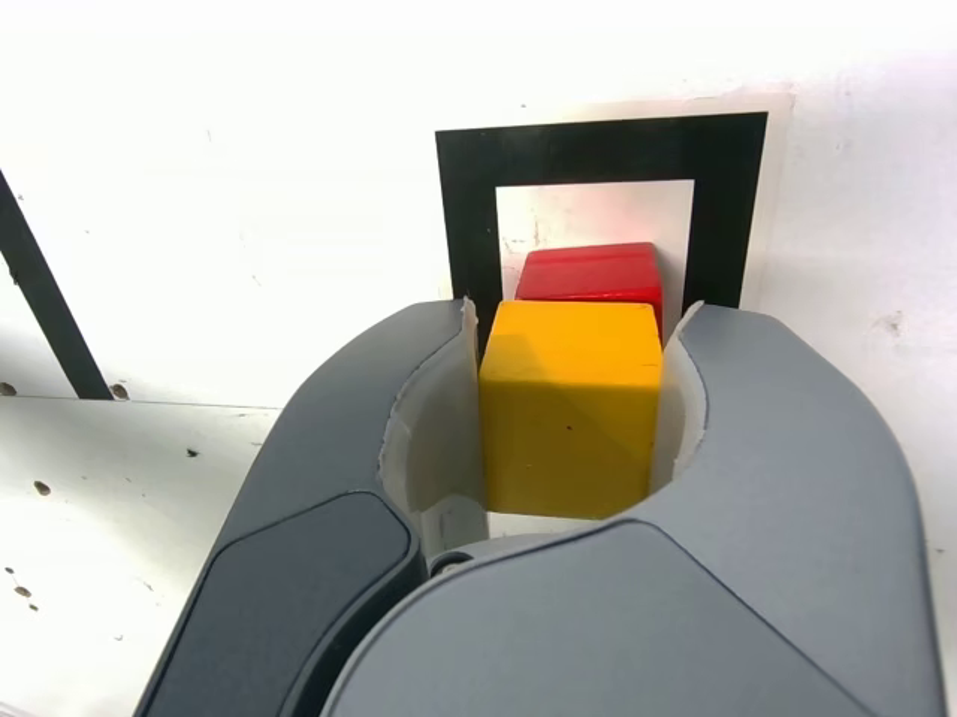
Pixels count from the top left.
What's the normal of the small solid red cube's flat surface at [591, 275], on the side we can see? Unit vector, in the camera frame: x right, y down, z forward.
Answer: (-0.12, -0.86, -0.50)
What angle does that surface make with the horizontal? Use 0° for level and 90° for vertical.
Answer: 90°
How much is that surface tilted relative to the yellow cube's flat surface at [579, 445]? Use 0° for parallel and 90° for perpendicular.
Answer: 84°
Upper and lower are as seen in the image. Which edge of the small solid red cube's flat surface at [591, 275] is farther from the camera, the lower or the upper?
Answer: upper
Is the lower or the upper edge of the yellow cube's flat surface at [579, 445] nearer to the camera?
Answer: upper
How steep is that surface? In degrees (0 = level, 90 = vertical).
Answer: 6°
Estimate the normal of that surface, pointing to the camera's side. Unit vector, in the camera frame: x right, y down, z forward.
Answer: (-0.14, 0.43, -0.89)
